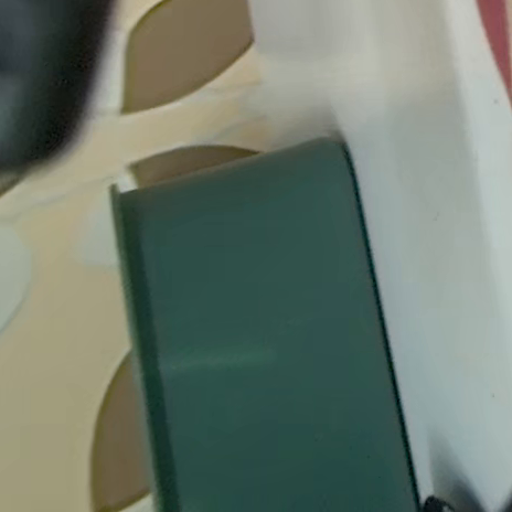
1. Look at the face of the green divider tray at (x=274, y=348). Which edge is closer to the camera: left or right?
Left.
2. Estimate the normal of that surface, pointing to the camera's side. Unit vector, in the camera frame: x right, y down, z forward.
(0.19, 0.02, -0.98)
